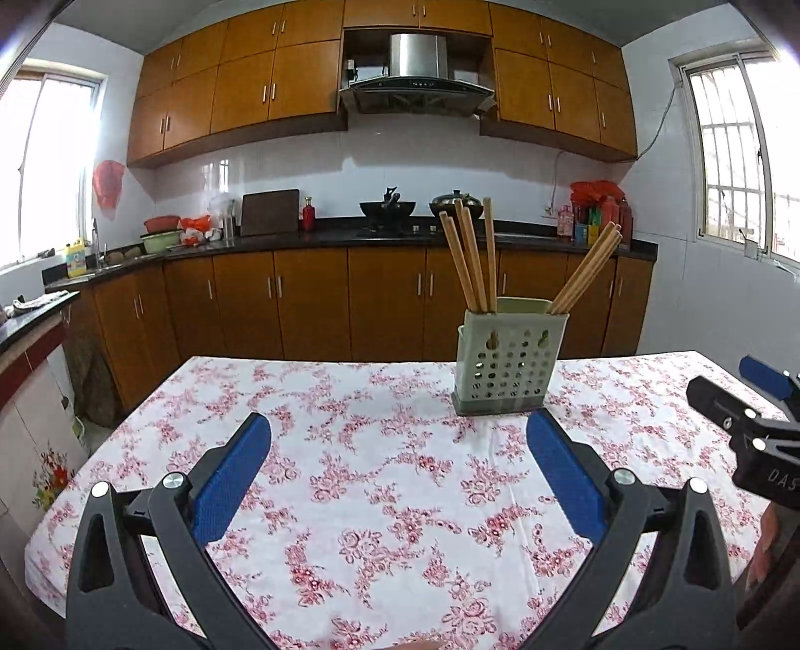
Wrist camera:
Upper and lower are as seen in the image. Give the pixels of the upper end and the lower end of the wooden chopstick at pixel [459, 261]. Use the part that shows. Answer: [443, 210] and [474, 312]
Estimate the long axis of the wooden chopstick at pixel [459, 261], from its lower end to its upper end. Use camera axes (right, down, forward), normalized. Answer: (-0.35, -0.72, -0.59)
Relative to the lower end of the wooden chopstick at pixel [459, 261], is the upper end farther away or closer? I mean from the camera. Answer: Closer.
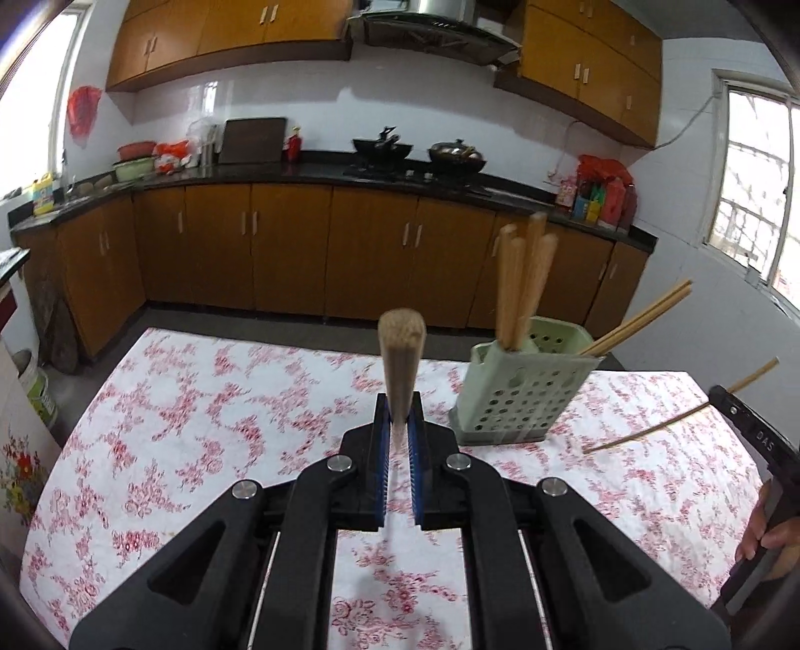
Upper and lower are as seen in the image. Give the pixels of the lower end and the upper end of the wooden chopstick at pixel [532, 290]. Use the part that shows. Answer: [514, 348] and [547, 232]
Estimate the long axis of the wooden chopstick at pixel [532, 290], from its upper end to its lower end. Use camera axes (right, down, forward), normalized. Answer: (0.14, 0.57, 0.81)
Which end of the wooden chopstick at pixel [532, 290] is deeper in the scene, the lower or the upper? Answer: The lower end.
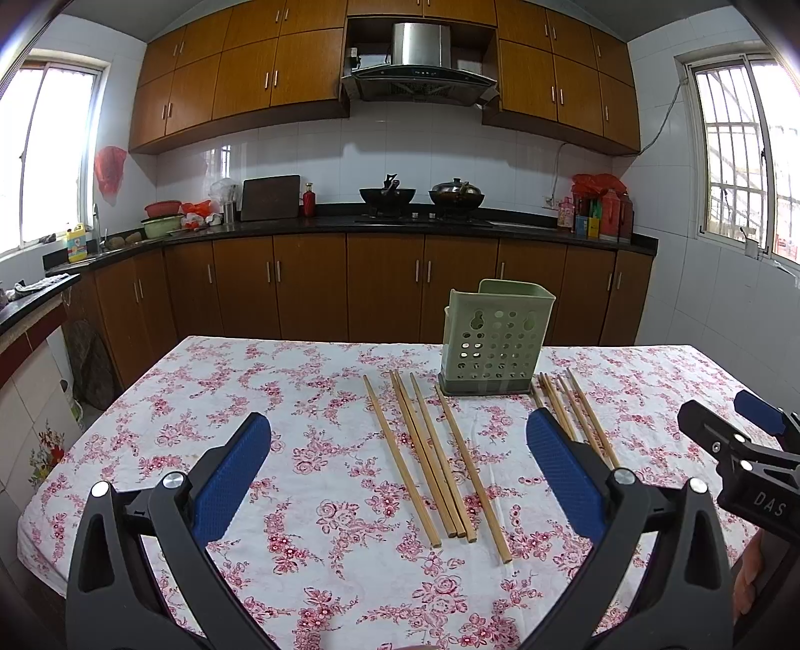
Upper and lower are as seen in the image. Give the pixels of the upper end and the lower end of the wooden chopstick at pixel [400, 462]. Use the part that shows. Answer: [364, 375] and [438, 547]
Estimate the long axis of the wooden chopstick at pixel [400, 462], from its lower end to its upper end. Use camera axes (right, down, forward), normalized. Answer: (-0.29, -0.37, 0.88)
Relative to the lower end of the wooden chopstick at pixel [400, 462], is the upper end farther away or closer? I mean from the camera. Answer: Farther away.
